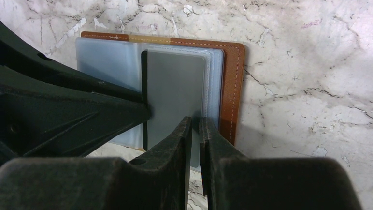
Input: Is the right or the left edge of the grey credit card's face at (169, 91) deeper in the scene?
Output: The left edge.
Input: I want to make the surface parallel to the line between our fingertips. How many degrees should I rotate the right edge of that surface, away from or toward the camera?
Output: Turn it 25° away from the camera.
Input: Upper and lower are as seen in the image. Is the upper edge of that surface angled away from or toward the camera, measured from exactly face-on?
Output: Toward the camera.
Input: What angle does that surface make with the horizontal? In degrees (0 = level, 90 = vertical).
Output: 3°.
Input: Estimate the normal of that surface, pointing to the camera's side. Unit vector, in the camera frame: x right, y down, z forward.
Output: x=-0.49, y=0.27, z=-0.83
